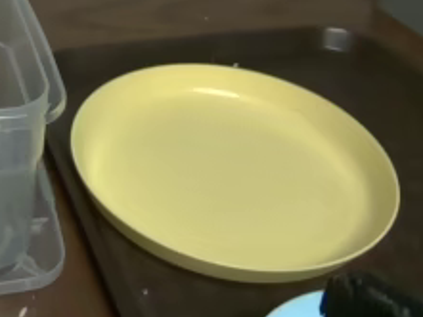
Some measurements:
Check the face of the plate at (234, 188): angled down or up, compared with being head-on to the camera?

up

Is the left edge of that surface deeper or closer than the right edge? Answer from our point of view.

closer

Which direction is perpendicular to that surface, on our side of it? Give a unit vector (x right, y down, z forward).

[0.19, -0.76, -0.63]

